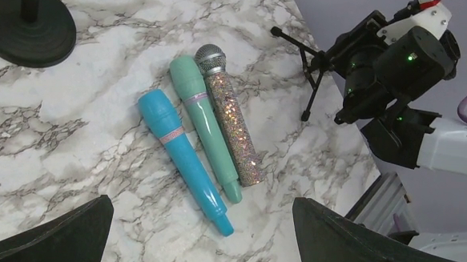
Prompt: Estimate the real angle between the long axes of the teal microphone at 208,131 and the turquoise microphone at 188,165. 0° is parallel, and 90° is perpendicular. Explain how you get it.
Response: Ends: lower 238,202; upper 178,57
Axis, upper to lower (right, down, forward): x=0.38, y=0.93, z=0.03
Other ends: upper 147,93; lower 229,235
Other axis, lower to upper: x=-0.47, y=-0.87, z=-0.13
Result: 8 deg

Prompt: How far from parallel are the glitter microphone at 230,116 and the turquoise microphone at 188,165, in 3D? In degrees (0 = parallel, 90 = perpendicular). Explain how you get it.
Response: Ends: lower 254,184; upper 204,45
Axis, upper to lower (right, down, forward): x=0.34, y=0.94, z=-0.03
Other ends: upper 147,93; lower 229,235
Other axis, lower to upper: x=-0.47, y=-0.87, z=-0.13
Result: 12 deg

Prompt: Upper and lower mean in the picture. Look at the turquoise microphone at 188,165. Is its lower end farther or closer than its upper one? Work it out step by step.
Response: Ends: lower 229,235; upper 147,93
Axis, upper to lower (right, down, forward): x=0.47, y=0.87, z=0.13
Result: farther

